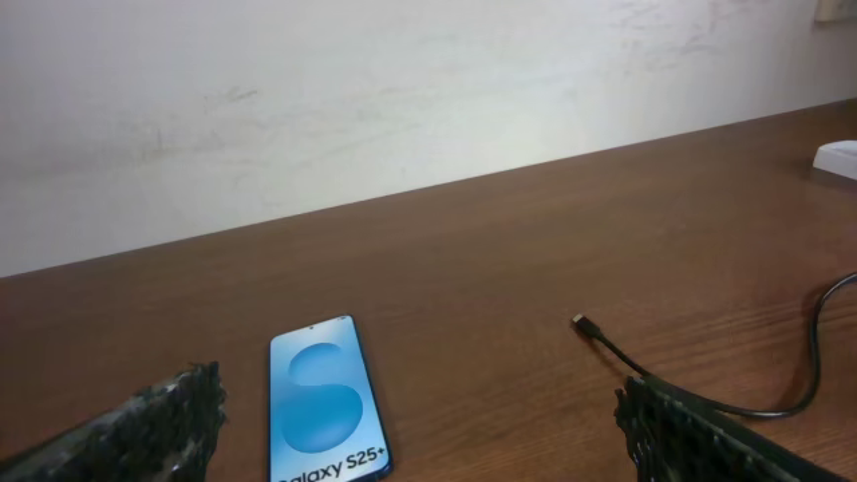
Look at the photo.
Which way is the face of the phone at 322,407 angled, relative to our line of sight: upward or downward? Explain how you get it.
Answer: Normal (right, down, forward): [-0.14, -0.85, -0.50]
Result: upward
